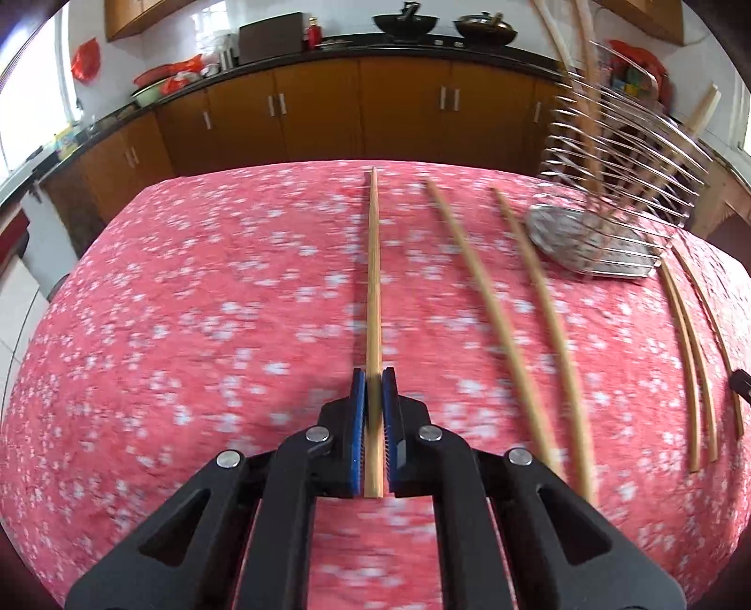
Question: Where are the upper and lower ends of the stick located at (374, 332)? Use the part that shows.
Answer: (373, 166) and (374, 497)

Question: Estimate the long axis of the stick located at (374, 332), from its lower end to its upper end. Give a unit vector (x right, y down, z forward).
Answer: (-0.01, -0.78, 0.63)

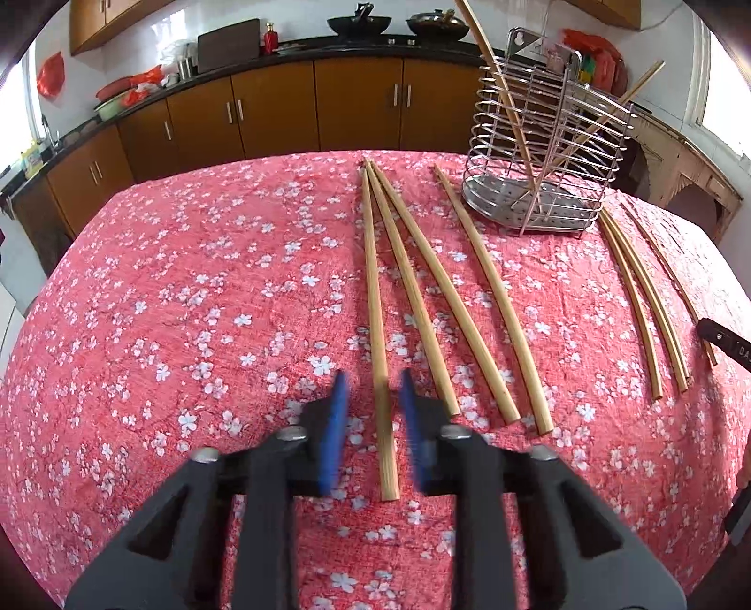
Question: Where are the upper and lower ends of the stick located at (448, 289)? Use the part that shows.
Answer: (371, 161) and (513, 422)

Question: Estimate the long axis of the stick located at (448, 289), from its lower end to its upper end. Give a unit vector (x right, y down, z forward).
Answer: (-0.25, -0.75, 0.61)

